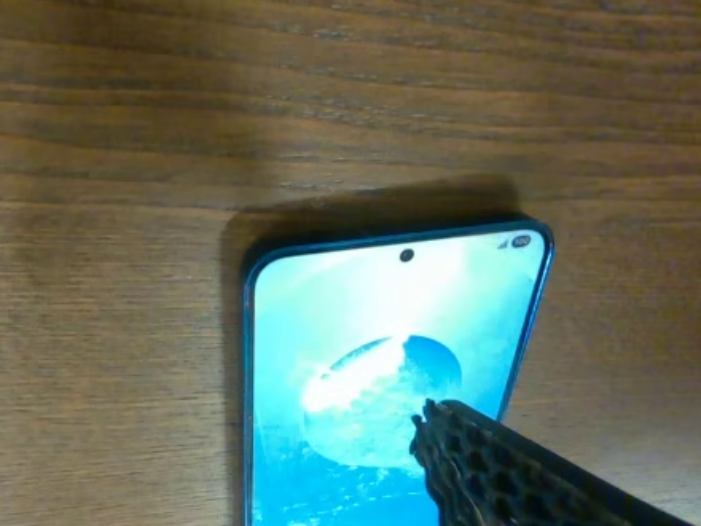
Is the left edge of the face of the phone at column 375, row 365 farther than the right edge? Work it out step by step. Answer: Normal (right, down, forward): [0.40, 0.47, -0.79]
Result: No.
